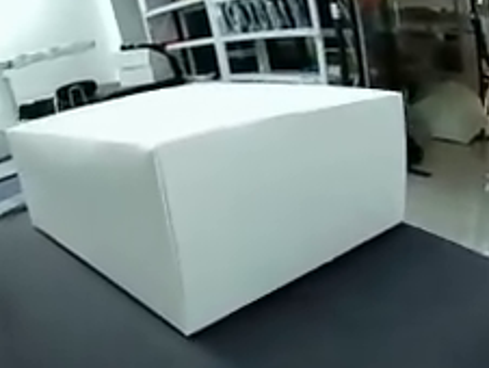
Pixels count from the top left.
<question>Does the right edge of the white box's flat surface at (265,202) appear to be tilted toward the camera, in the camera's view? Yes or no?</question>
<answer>no</answer>
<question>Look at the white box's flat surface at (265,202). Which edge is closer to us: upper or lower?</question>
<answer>the upper edge</answer>
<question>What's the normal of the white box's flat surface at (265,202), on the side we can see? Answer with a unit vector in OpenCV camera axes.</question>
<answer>x=0.67, y=0.21, z=-0.71</answer>
